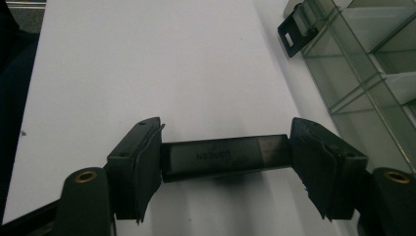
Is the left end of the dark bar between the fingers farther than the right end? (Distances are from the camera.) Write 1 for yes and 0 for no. 0
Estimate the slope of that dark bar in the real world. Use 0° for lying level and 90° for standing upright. 2°
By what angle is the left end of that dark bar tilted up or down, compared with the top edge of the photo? Down by 6°
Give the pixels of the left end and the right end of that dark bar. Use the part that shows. column 161, row 164 and column 290, row 150
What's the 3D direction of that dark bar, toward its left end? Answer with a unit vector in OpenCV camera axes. x=-0.99, y=0.08, z=-0.14
